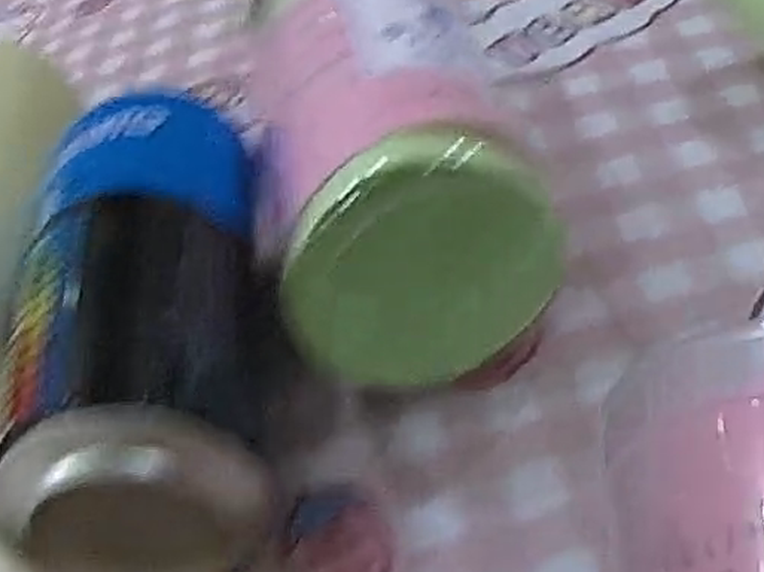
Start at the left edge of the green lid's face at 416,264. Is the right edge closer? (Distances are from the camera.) no
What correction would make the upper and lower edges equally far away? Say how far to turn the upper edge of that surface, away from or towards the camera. turn it away from the camera by 35 degrees
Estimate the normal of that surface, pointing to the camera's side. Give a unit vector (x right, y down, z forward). x=0.16, y=0.58, z=-0.80
